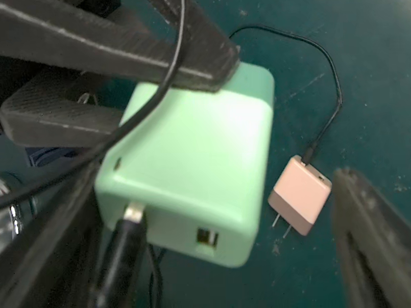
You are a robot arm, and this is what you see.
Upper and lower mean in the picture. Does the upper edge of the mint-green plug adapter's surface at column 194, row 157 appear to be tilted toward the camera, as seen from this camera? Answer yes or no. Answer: no
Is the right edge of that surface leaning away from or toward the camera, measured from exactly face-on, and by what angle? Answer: 6° away
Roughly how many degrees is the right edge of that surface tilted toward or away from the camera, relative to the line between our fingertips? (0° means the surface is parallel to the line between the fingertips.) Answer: 9° away
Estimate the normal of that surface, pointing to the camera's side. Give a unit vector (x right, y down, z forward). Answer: (0.12, -0.36, -0.93)
